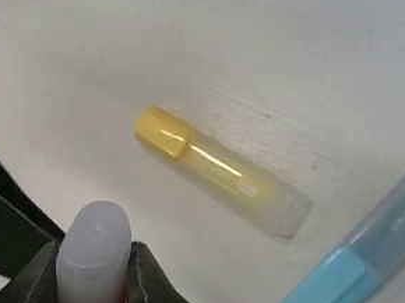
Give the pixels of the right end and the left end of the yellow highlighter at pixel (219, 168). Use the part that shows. (302, 223) and (139, 114)
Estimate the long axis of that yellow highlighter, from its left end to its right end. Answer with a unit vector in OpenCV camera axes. [0.70, 0.46, -0.55]
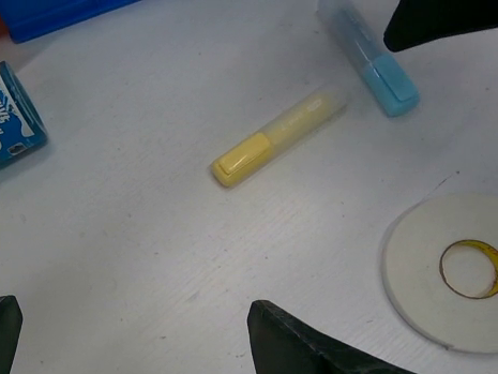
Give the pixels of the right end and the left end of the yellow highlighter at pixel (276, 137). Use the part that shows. (343, 90) and (216, 178)
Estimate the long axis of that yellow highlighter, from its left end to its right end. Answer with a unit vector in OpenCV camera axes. [0.76, -0.54, 0.36]
